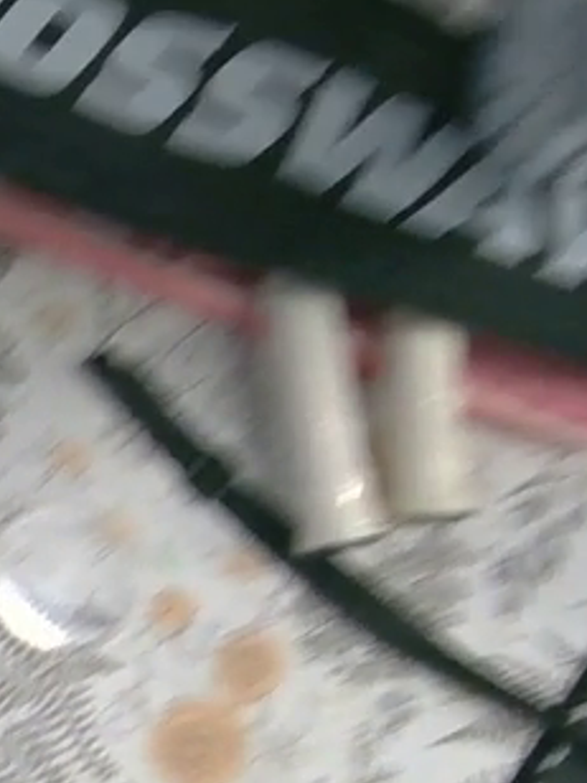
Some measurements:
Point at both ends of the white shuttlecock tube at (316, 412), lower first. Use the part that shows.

(337, 548) and (294, 275)

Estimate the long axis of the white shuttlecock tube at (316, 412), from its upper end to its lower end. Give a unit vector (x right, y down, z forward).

x=0.16, y=0.96, z=-0.25

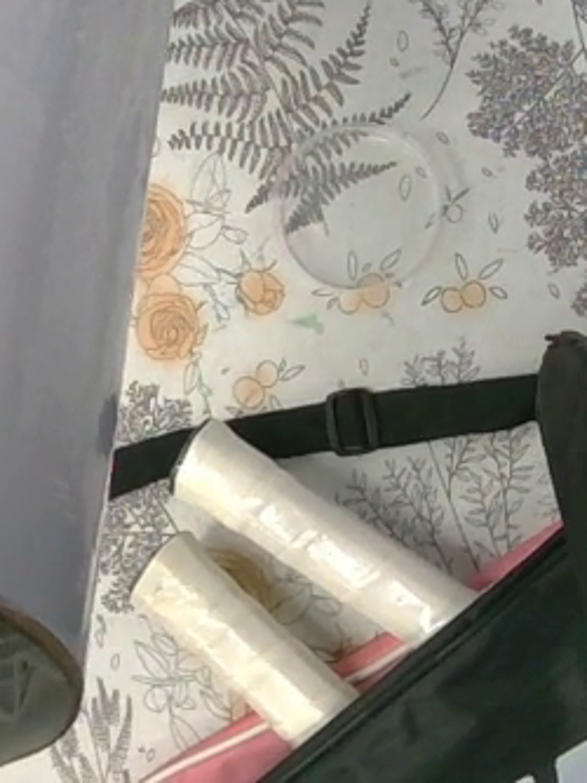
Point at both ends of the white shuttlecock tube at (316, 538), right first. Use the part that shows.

(453, 630) and (186, 450)

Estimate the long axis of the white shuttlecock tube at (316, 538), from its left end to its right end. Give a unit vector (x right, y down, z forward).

x=0.83, y=0.52, z=-0.20

